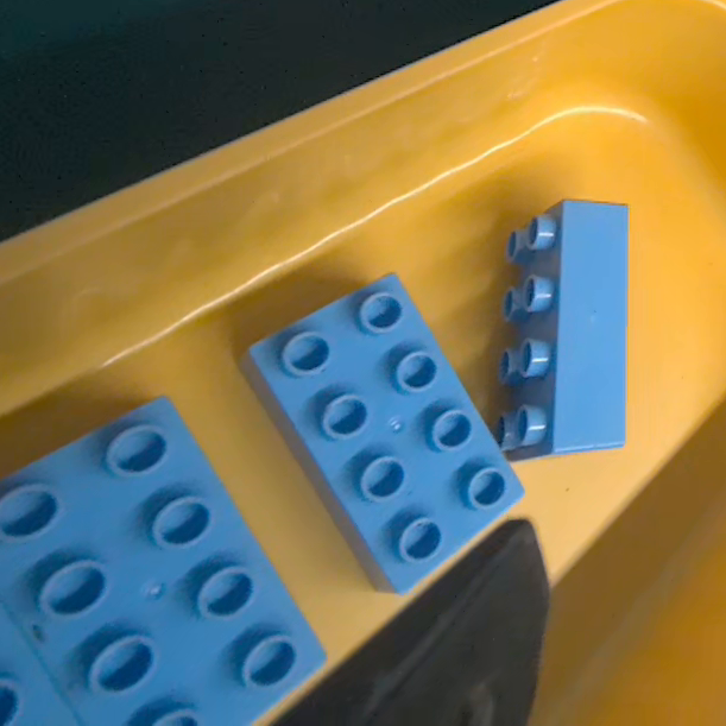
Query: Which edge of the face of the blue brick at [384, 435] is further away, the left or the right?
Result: Right.
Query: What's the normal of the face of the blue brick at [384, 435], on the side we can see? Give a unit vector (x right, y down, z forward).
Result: [0.14, -0.10, -0.99]
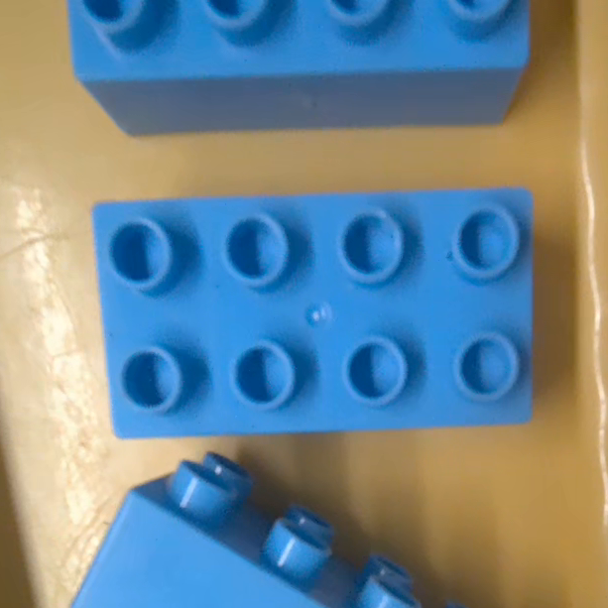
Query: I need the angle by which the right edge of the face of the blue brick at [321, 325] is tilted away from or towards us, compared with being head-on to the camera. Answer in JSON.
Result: {"direction": "towards", "degrees": 2}
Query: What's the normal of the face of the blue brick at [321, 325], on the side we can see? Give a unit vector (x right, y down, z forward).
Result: [-0.07, -0.07, -1.00]
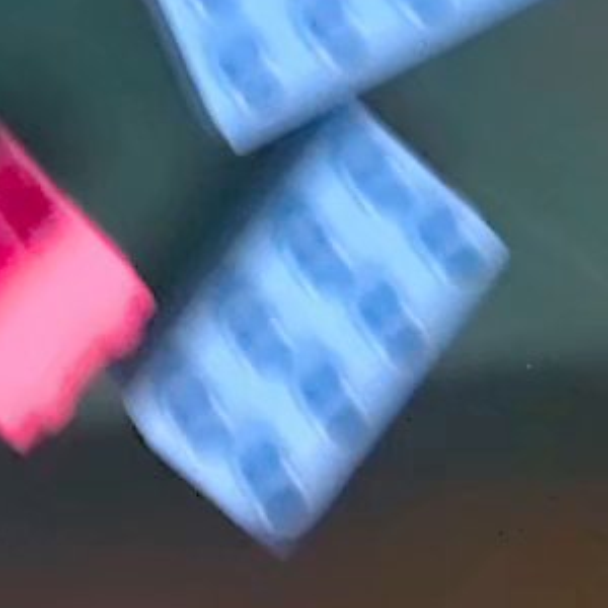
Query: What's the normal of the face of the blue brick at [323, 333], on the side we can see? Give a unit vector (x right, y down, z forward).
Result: [0.24, 0.21, -0.95]
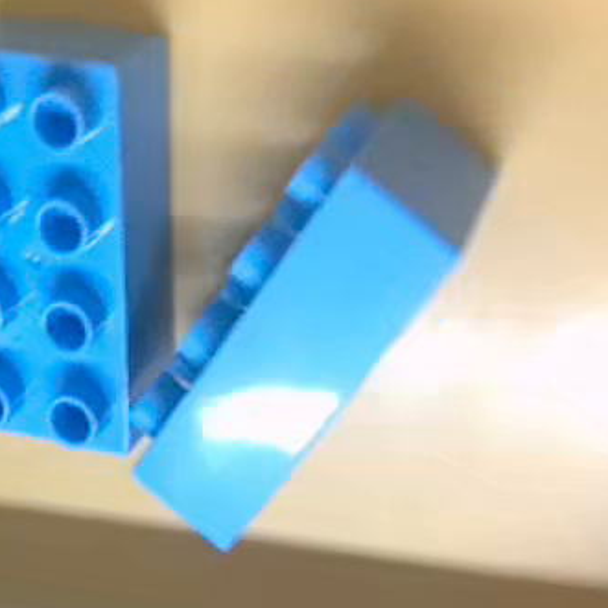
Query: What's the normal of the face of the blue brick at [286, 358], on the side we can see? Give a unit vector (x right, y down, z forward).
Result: [-0.30, 0.47, -0.83]
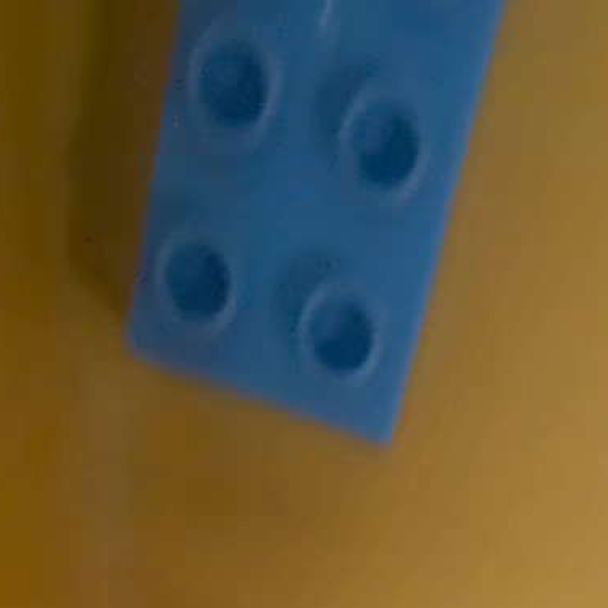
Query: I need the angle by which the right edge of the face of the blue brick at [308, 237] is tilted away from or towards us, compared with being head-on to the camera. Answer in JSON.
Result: {"direction": "towards", "degrees": 2}
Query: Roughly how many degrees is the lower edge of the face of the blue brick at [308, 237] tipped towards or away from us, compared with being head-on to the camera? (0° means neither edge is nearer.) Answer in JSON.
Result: {"direction": "towards", "degrees": 7}
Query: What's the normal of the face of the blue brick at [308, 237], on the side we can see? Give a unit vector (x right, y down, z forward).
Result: [-0.04, -0.08, -1.00]
